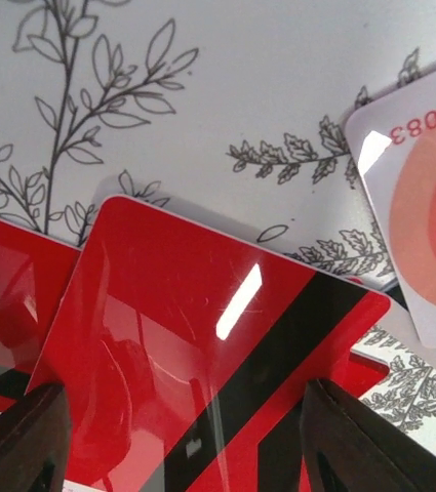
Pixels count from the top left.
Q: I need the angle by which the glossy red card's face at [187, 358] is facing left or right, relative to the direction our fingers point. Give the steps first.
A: Normal (right, down, forward): (0.06, 0.55, -0.83)
Fingers: (-0.05, -0.42, 0.91)
Result: Right by 1°
